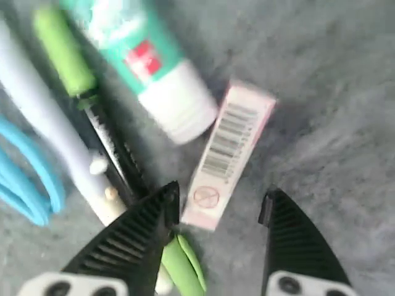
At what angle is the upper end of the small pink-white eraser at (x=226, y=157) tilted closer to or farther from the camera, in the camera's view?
27° closer
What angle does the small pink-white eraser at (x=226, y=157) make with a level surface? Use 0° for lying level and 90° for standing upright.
2°
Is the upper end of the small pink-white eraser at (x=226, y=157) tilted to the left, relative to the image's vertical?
no
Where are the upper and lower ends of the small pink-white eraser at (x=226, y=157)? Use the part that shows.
(x=254, y=86) and (x=197, y=229)
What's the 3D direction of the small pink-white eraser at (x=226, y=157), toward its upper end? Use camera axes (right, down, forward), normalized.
[0.30, -0.86, -0.42]
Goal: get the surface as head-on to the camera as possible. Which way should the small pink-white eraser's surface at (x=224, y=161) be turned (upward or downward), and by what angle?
turn it 27° up
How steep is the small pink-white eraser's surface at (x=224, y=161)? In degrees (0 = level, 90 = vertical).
3°
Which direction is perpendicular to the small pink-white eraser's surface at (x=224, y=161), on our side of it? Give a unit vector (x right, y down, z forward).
[-0.10, 0.41, -0.91]
